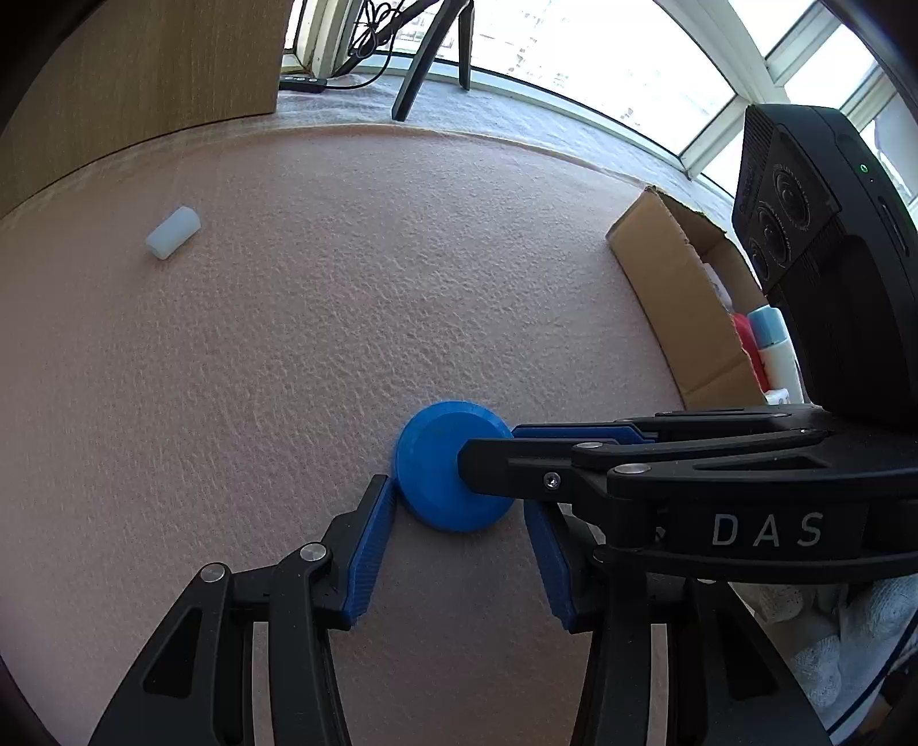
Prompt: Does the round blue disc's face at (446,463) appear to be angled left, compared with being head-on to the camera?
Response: no

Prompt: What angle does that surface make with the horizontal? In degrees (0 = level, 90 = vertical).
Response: 10 degrees

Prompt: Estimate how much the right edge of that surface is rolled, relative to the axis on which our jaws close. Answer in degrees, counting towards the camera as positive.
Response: -13

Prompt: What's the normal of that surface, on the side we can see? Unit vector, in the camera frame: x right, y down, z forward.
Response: x=0.24, y=-0.33, z=-0.91

